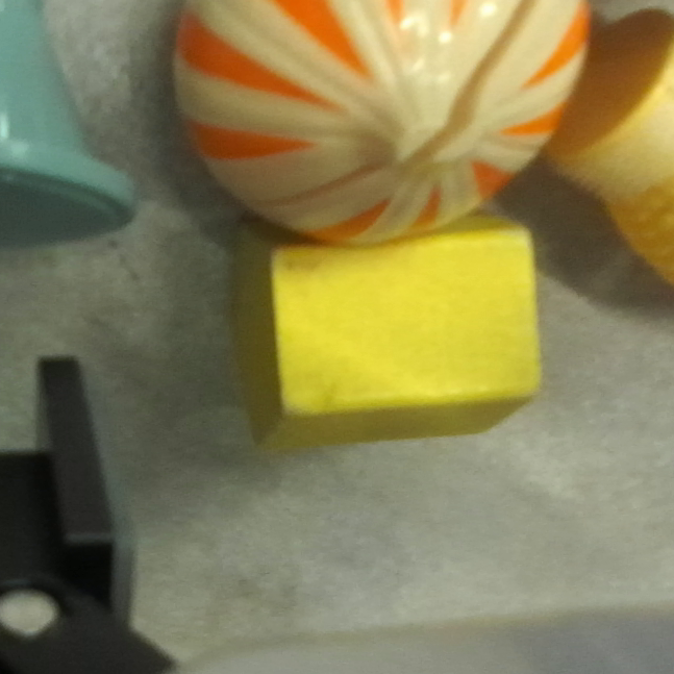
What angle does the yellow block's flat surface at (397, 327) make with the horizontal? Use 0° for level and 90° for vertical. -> 35 deg
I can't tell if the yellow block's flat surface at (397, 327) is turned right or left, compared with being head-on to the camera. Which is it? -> right
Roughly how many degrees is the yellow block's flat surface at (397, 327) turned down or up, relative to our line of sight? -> 2 deg up
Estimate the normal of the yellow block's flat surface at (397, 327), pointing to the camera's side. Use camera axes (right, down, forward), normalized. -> (0.24, -0.03, -0.97)
